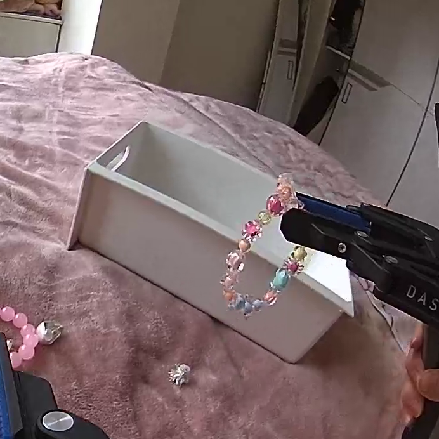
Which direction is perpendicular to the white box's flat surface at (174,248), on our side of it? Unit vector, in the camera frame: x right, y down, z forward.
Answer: [-0.21, 0.52, -0.83]
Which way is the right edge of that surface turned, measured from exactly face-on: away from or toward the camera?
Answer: Toward the camera
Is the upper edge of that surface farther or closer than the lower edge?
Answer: Closer
